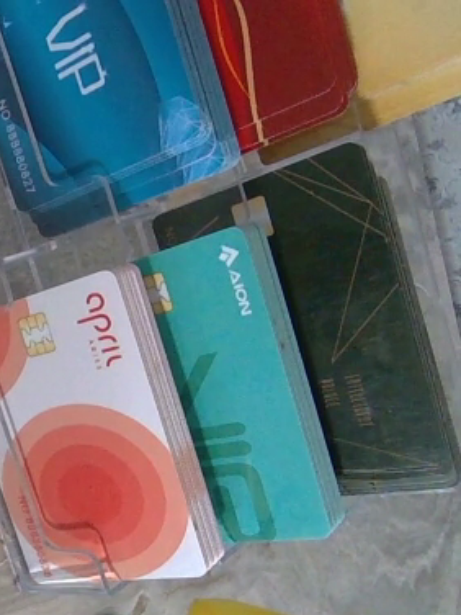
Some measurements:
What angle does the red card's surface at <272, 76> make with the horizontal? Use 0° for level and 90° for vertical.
60°.
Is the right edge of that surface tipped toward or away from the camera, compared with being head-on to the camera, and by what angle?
5° away from the camera.
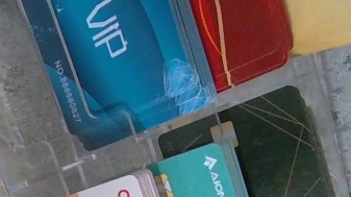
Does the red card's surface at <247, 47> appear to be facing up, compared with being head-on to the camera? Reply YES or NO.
YES
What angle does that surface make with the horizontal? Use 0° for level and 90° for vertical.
52°.
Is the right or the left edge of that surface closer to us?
The left edge.
